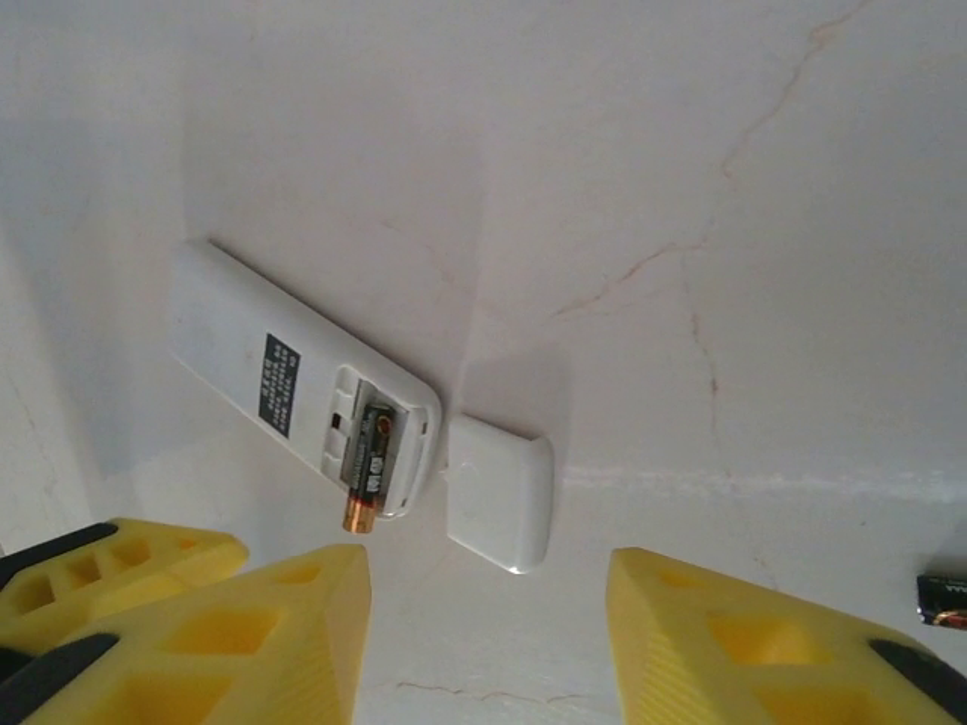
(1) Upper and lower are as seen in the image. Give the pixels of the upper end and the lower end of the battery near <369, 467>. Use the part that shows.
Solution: <381, 403> and <356, 533>
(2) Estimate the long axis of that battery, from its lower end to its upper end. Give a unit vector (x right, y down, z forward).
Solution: [0.22, -0.96, -0.17]
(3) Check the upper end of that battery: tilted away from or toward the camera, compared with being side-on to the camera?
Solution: Toward the camera.
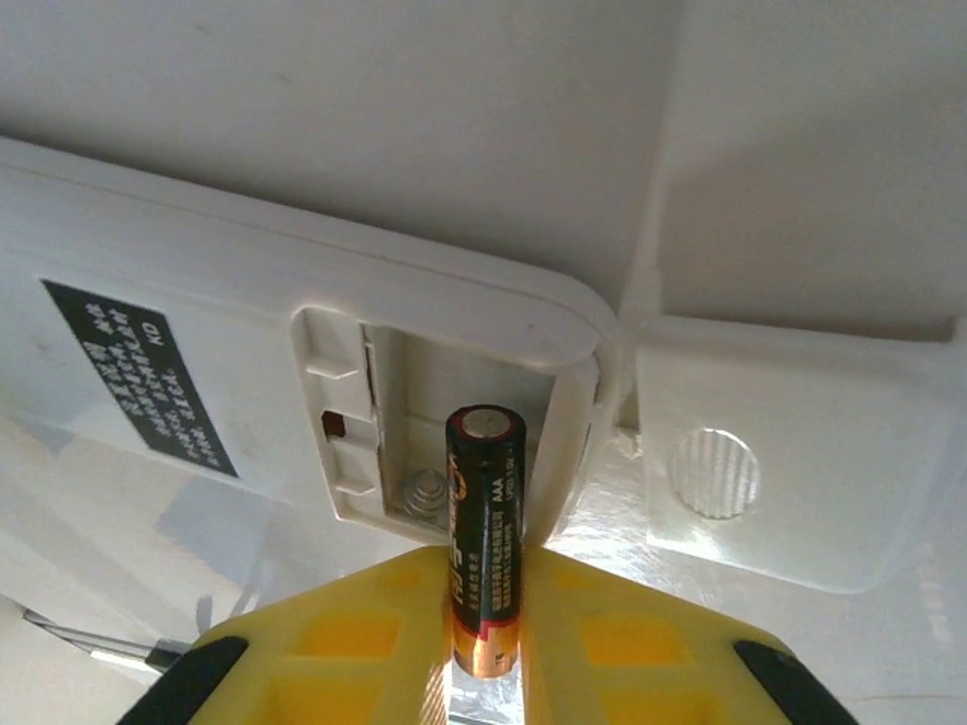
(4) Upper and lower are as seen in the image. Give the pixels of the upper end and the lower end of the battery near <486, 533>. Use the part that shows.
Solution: <485, 405> and <488, 677>
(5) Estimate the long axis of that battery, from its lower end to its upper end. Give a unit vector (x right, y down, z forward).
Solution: [-0.01, -0.93, -0.36]
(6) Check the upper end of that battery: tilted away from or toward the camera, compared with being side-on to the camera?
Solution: Toward the camera.
